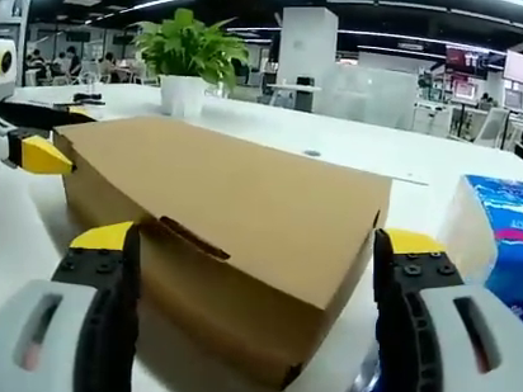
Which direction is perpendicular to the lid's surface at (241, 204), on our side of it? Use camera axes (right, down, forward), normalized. [0.09, -0.88, -0.46]
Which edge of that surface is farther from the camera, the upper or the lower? upper
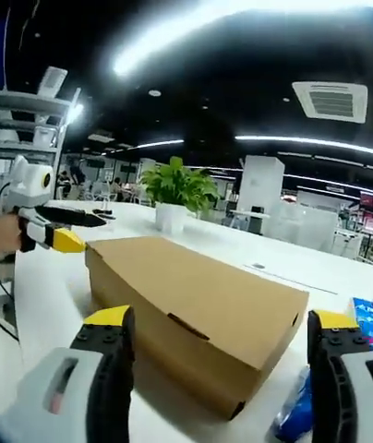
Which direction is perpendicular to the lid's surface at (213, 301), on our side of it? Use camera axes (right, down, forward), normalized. [0.15, -0.98, -0.14]
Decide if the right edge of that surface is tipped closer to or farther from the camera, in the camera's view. farther
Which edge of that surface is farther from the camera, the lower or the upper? upper
